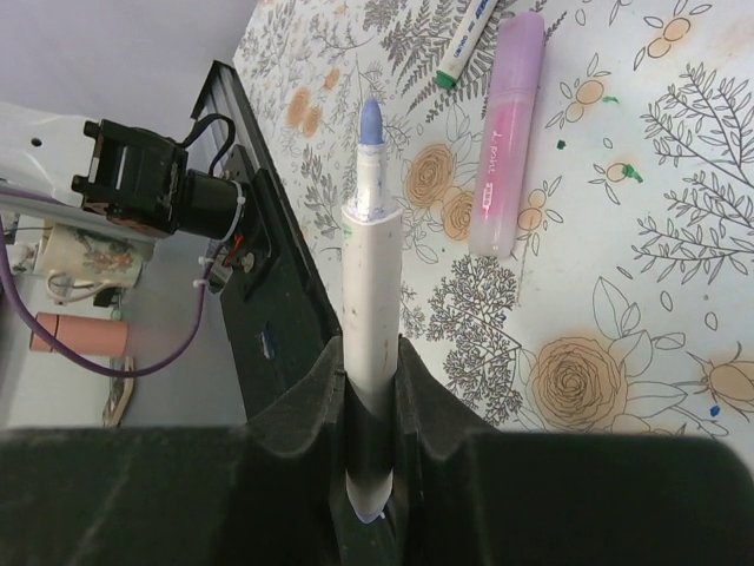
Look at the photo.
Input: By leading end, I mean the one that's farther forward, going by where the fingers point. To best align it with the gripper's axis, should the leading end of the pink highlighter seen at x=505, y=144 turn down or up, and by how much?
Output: Turn it 39 degrees down.
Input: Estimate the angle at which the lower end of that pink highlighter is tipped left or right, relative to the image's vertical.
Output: 8 degrees left.
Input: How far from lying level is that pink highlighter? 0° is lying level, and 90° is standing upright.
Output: 2 degrees.
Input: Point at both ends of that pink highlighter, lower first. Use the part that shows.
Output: x=488, y=257 and x=524, y=13
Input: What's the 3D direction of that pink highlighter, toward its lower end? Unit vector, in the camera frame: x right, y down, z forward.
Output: [-0.16, 0.99, -0.03]
